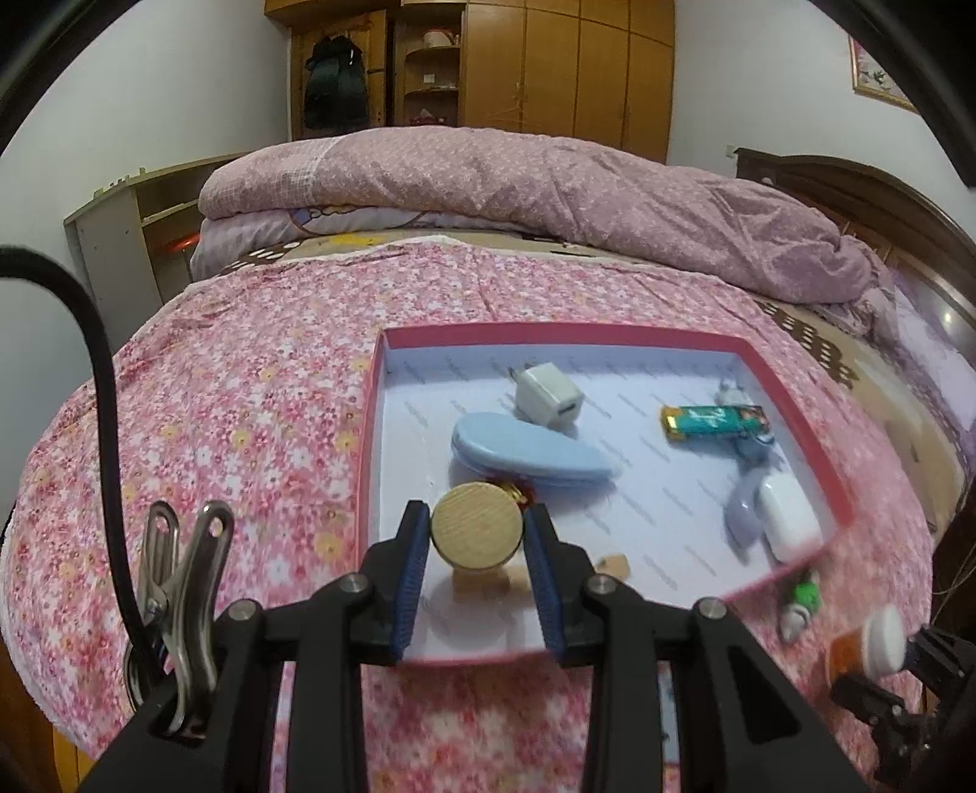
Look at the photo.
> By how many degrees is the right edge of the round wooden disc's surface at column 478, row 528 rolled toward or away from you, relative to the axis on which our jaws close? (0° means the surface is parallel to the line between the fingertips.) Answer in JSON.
{"direction": "toward", "degrees": 1}
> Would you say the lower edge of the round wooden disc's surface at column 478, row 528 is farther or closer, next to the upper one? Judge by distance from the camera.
Closer
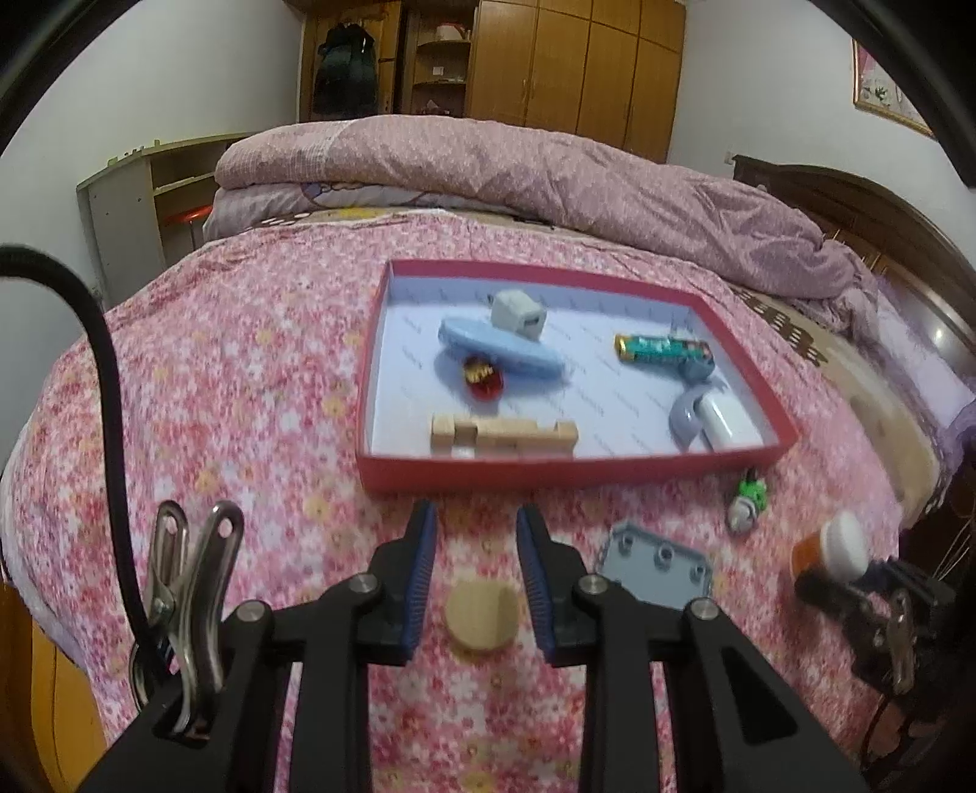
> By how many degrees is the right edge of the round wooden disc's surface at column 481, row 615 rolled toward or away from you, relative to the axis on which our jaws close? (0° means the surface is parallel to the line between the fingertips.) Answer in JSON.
{"direction": "away", "degrees": 5}
